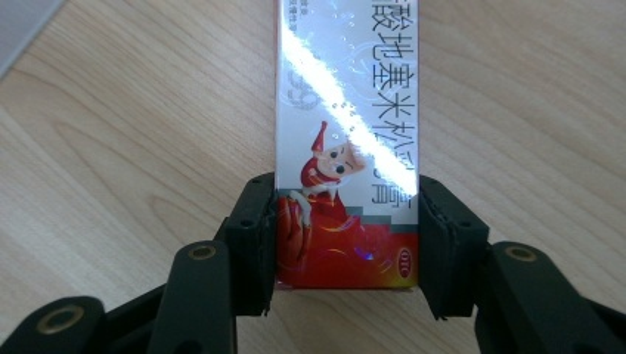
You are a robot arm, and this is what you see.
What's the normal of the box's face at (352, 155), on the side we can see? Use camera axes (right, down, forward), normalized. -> [-0.03, -0.05, -1.00]
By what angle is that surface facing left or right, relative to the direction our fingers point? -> Left by 2 degrees.
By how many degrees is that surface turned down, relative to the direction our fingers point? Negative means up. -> -20
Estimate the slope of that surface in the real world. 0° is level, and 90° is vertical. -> 3 degrees.
